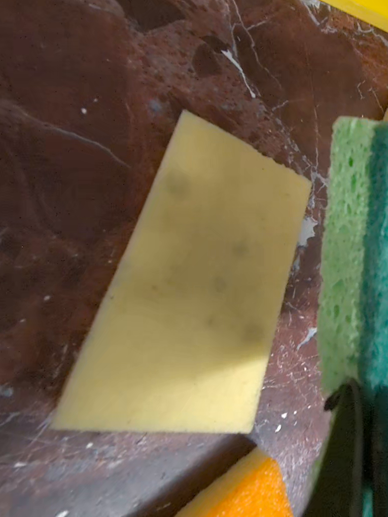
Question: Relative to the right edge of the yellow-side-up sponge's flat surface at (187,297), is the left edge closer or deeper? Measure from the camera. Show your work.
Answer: Normal (right, down, forward): (0.30, -0.04, -0.95)
Result: closer

